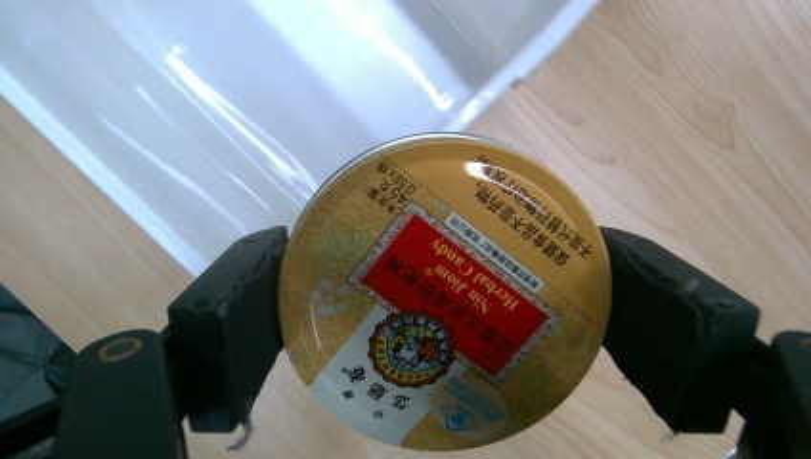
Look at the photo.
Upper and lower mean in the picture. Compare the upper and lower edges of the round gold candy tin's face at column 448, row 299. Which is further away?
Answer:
Lower.
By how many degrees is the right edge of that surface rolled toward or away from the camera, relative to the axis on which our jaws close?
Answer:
Away by 1°.
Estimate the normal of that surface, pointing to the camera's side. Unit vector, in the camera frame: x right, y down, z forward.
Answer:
[0.03, 0.19, -0.98]
